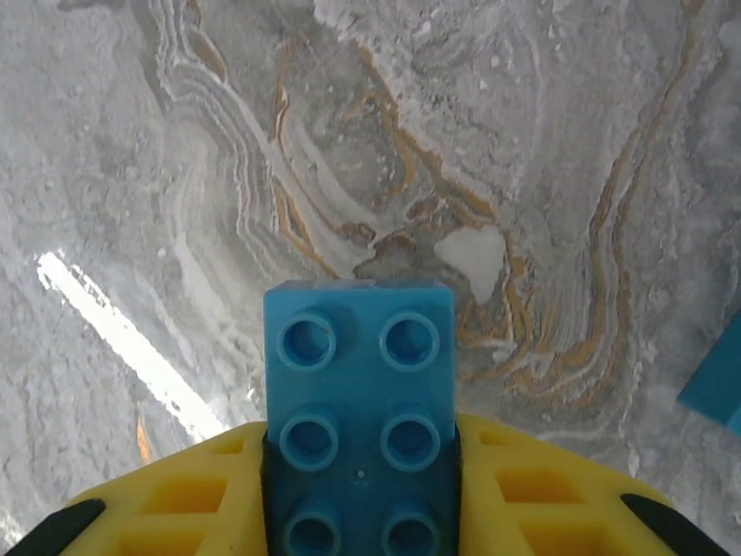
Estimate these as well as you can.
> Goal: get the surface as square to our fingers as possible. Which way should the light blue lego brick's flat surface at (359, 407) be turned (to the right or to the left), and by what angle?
Turn it to the right by 1 deg
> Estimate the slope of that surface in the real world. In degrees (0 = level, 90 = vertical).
2 deg
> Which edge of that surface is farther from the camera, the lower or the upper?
The lower edge
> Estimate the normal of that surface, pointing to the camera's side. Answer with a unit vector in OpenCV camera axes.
x=0.01, y=0.08, z=-1.00
